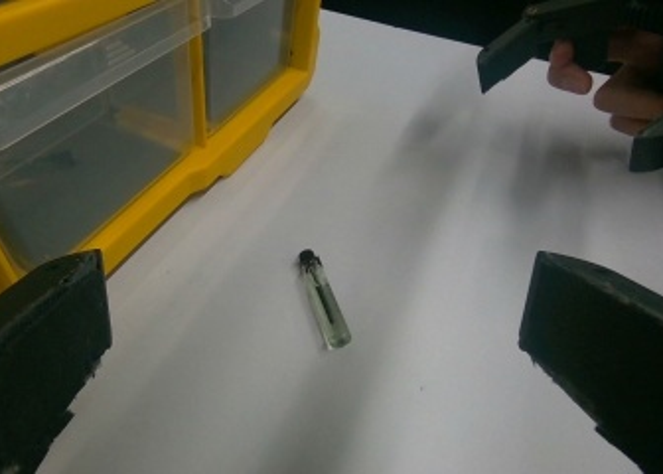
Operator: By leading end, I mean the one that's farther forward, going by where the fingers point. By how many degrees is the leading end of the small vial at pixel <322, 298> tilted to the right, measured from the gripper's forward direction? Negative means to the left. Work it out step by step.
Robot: Ends: upper <304, 250>; lower <340, 347>
Axis, lower to upper (right, down, forward): [-0.33, -0.75, 0.58]
Fingers: [-0.12, -0.30, 0.95]
Result: -17
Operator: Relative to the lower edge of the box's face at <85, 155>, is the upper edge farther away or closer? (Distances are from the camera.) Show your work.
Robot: Normal (right, down, forward): [0.92, 0.38, -0.13]
Result: Closer
